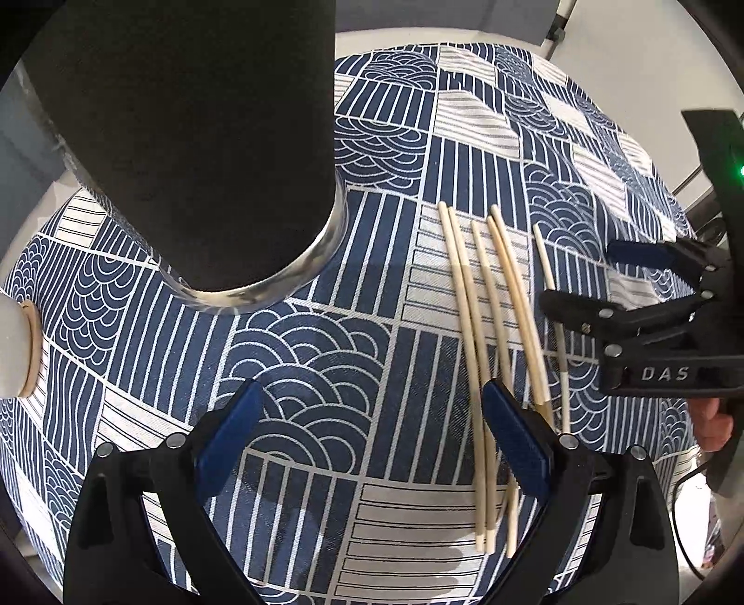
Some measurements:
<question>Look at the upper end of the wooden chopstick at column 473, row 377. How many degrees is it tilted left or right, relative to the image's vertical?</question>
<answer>6 degrees left</answer>
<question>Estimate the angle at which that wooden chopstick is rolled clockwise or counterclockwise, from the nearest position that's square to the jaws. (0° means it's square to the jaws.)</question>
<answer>5 degrees counterclockwise</answer>
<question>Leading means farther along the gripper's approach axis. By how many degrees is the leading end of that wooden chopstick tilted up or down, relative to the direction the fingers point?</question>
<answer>57 degrees up</answer>
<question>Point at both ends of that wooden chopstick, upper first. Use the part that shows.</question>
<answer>column 441, row 201 and column 479, row 552</answer>
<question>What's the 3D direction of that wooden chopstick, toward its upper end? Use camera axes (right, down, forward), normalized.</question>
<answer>(-0.07, -0.95, 0.31)</answer>
